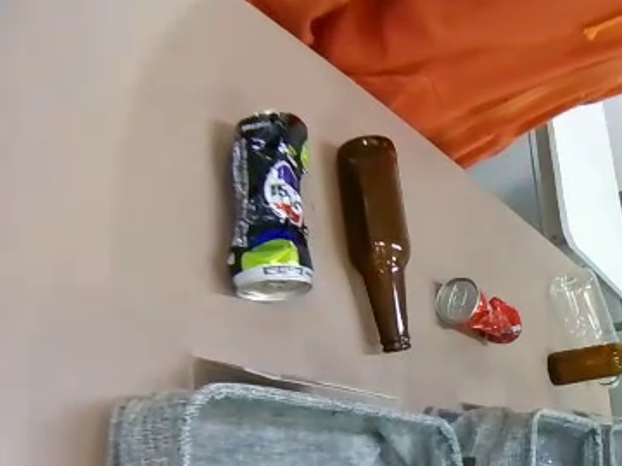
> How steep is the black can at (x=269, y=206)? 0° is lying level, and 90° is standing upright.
1°
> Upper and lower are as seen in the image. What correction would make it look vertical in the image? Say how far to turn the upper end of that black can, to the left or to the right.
0°
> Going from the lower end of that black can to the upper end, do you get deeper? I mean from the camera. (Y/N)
Y
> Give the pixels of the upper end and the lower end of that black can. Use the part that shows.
(x=271, y=112) and (x=272, y=300)
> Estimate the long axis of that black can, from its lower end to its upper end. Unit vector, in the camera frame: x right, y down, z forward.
x=-0.05, y=-0.94, z=0.33
